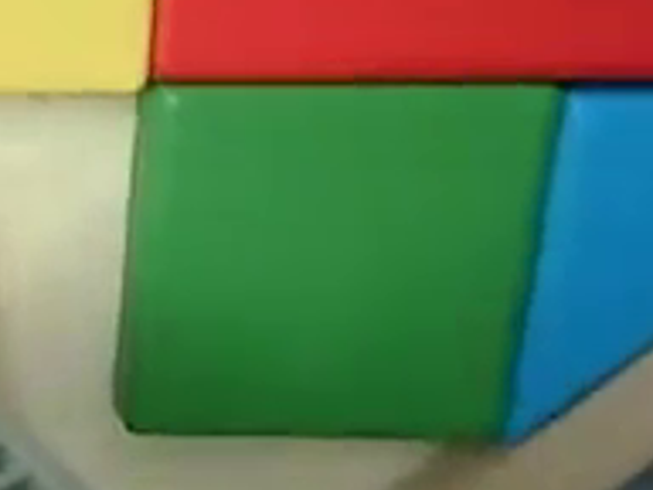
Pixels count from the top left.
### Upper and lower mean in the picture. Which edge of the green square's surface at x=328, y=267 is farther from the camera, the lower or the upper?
The lower edge.

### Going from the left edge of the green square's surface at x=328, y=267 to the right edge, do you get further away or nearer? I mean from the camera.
Further away.

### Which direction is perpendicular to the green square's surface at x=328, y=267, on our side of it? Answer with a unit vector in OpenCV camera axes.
[0.30, 0.35, -0.89]

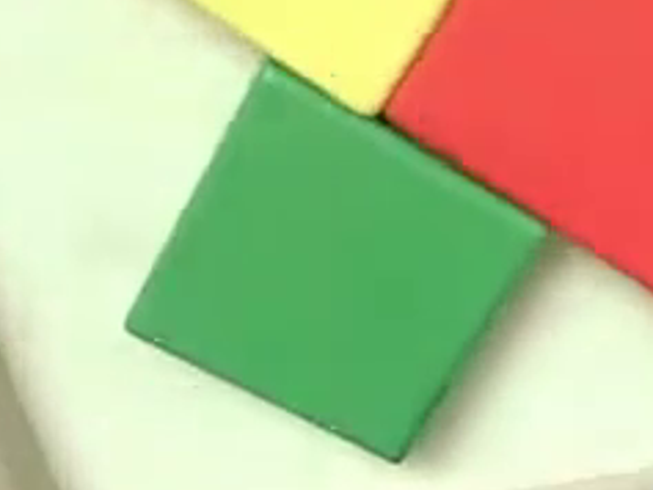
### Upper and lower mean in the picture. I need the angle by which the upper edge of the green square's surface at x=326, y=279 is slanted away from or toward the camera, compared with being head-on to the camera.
Toward the camera by 22 degrees.

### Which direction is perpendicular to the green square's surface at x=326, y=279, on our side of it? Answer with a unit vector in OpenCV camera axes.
[-0.15, 0.35, -0.93]

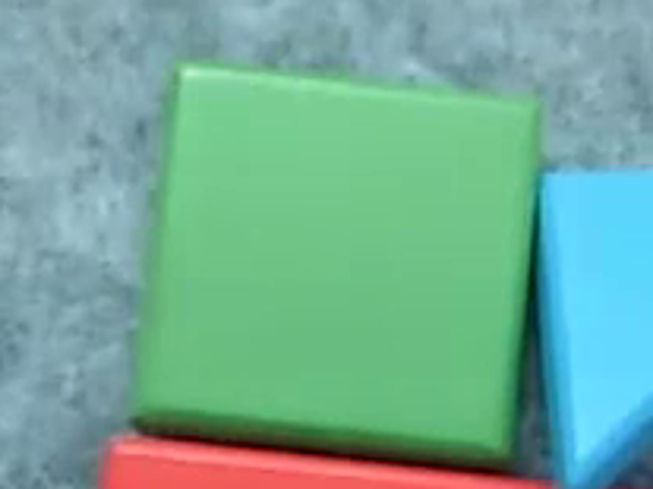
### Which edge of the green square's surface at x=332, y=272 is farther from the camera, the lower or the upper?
The upper edge.

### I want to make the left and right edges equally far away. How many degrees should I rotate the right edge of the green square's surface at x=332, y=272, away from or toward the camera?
Turn it away from the camera by 1 degree.

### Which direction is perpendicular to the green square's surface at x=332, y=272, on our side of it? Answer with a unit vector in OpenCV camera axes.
[-0.03, -0.27, -0.96]

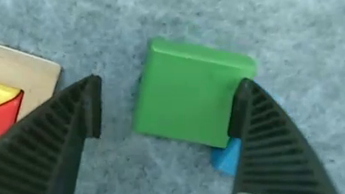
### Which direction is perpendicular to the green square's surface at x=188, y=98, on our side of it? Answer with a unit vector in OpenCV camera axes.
[0.07, 0.56, -0.83]

